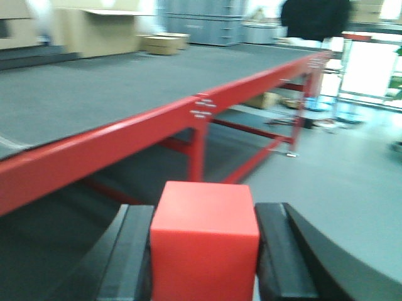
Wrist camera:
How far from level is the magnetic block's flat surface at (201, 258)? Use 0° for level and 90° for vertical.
81°
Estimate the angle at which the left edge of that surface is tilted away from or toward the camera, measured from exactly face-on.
away from the camera by 1°
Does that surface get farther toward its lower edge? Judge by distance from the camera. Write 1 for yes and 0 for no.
1
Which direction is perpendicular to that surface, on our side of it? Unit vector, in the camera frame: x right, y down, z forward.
x=-0.02, y=0.30, z=-0.95
